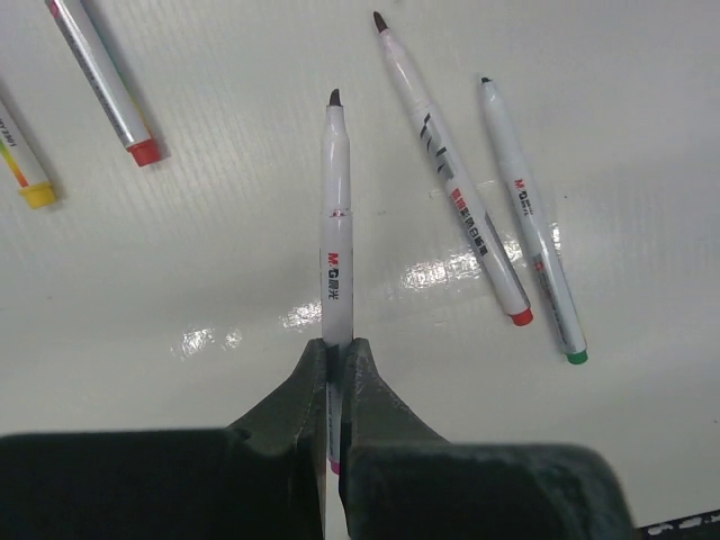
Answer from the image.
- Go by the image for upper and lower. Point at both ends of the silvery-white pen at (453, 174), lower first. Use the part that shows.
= (526, 324) and (374, 13)
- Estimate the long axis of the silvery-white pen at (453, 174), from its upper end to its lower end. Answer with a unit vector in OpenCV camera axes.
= x=0.49, y=0.83, z=0.26
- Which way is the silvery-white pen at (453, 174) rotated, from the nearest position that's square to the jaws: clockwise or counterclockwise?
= counterclockwise
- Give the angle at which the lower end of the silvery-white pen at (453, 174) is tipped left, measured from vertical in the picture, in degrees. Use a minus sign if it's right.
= -26
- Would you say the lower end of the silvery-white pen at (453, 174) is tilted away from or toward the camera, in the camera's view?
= away
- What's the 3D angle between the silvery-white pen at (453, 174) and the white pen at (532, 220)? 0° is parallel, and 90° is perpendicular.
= 5 degrees
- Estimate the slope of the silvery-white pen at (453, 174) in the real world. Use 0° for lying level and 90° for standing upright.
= 3 degrees
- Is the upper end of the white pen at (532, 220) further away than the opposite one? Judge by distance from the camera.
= no
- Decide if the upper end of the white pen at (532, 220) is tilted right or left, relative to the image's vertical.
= left
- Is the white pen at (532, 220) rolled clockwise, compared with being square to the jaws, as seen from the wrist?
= no
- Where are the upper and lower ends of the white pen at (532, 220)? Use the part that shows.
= (483, 77) and (580, 363)
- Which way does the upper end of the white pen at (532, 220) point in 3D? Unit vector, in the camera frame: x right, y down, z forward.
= x=-0.43, y=-0.85, z=-0.30
